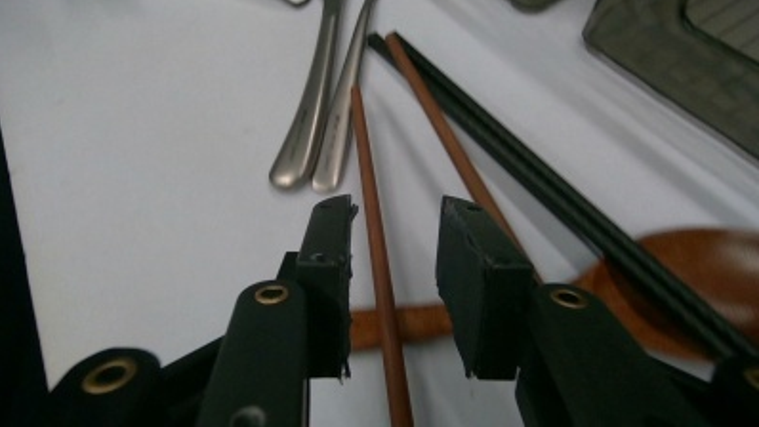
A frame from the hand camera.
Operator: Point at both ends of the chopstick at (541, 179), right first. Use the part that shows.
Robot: (746, 362) and (388, 42)
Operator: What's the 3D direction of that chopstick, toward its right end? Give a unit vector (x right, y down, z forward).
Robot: [0.53, 0.70, -0.47]
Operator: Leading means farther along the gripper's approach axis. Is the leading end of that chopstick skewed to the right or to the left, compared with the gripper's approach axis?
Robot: To the left.
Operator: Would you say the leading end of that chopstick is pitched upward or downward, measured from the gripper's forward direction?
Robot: Upward.
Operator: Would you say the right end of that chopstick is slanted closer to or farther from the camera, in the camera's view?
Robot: Closer to the camera.
